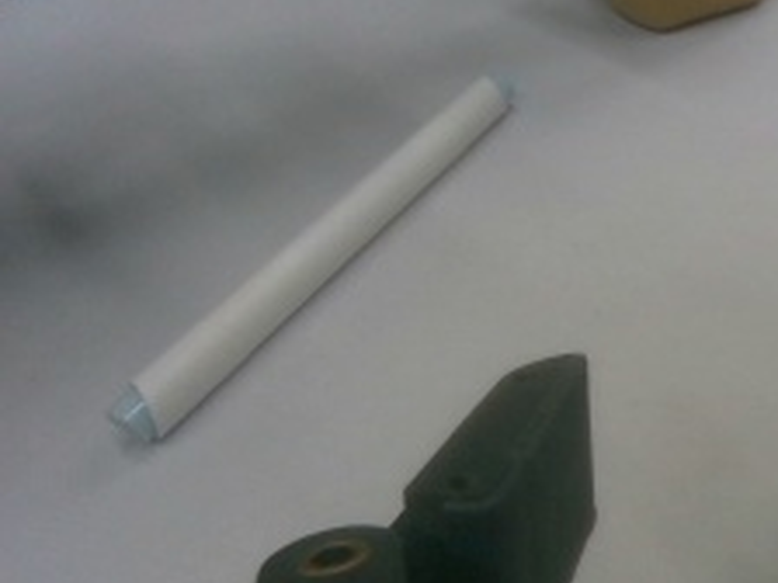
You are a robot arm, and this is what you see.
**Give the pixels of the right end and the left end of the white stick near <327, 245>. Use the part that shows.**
<501, 87> and <126, 428>

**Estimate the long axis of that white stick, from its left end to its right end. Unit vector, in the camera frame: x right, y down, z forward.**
(0.60, -0.67, 0.43)

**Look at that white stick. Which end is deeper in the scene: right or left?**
the right end

